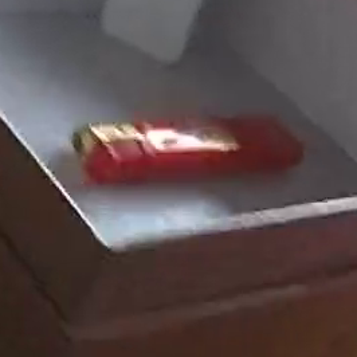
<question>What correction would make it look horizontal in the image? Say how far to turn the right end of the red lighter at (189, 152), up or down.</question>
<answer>turn it 4 degrees down</answer>
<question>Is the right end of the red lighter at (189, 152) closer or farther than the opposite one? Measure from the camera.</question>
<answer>farther</answer>
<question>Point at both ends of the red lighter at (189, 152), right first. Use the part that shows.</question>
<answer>(302, 145) and (75, 160)</answer>
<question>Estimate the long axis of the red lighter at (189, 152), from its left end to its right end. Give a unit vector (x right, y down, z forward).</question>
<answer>[0.75, -0.07, 0.66]</answer>
